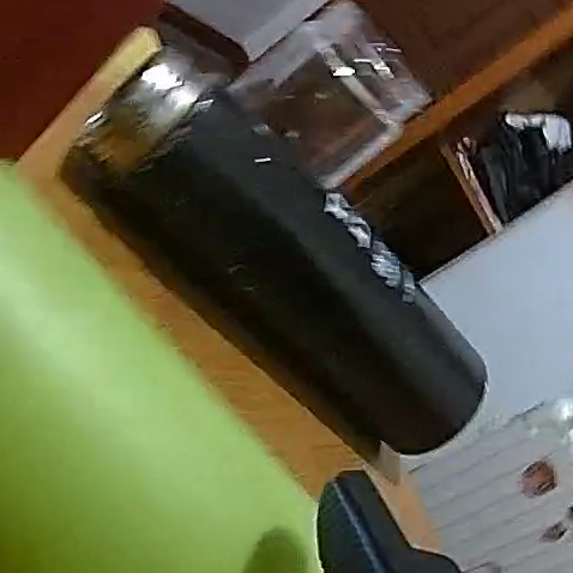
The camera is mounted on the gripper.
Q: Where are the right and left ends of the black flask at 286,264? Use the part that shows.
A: 454,436 and 110,98
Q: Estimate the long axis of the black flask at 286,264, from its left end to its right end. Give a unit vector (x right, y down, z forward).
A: x=0.65, y=0.62, z=0.44
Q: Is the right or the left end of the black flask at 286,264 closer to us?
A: left
